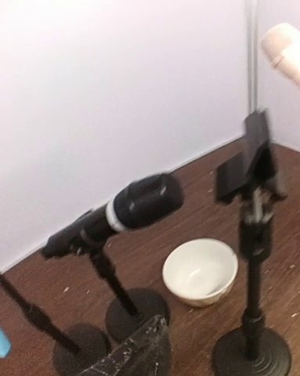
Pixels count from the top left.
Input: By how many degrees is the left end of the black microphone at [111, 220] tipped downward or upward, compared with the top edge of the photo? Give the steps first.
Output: Ends: left [43, 256]; right [180, 186]
Result: 27 degrees downward.
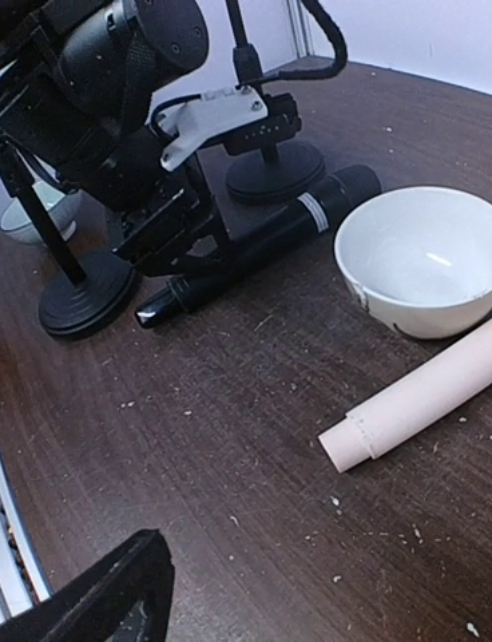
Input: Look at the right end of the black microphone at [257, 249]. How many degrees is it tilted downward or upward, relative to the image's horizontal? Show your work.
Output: Ends: right [375, 175]; left [142, 329]
Result: 33 degrees upward.
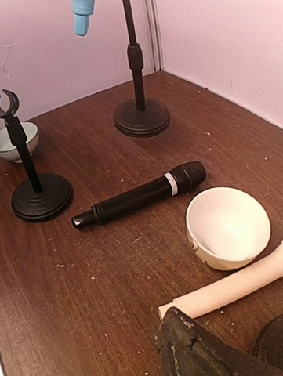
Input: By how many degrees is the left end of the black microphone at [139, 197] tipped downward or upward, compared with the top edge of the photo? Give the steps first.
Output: Ends: left [73, 225]; right [204, 167]
Result: 24 degrees downward.
